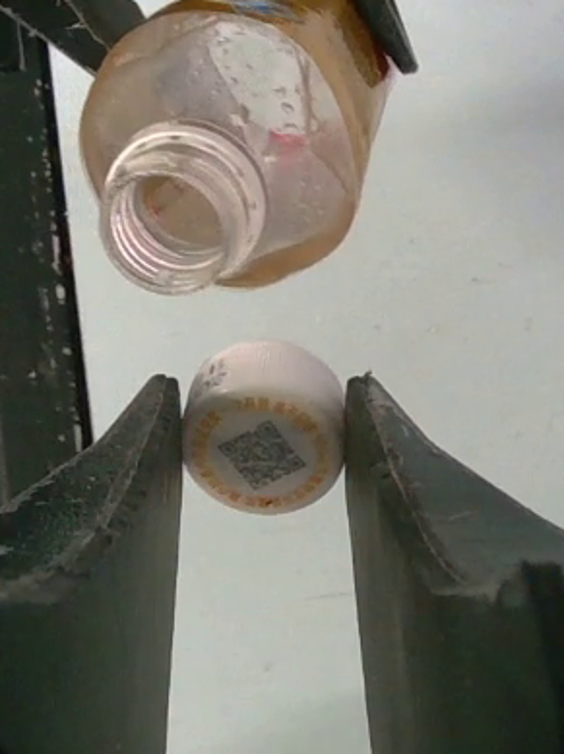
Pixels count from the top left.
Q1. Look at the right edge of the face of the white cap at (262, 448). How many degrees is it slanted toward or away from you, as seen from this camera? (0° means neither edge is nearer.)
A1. toward me by 2 deg

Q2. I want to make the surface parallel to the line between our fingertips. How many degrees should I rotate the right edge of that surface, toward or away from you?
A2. turn it away from me by 1 deg

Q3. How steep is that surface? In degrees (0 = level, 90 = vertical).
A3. 39 deg

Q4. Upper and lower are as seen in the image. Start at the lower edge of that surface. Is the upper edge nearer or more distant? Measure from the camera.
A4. nearer

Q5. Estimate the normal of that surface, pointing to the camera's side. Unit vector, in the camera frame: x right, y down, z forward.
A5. (-0.01, 0.52, -0.85)

